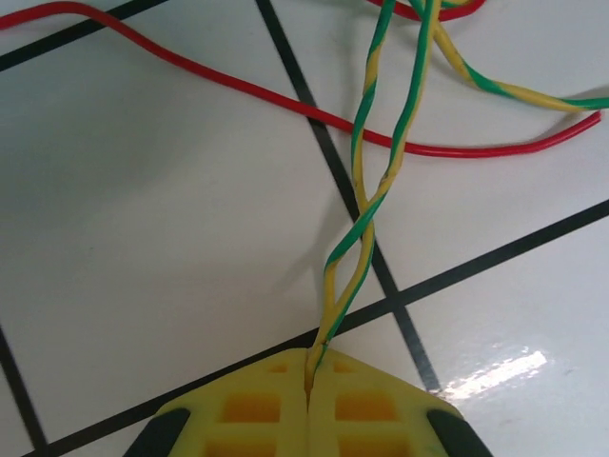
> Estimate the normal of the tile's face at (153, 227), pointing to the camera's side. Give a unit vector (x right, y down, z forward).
x=0.00, y=-0.03, z=-1.00
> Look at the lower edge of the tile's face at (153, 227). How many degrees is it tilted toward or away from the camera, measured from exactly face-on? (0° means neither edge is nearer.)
2 degrees toward the camera
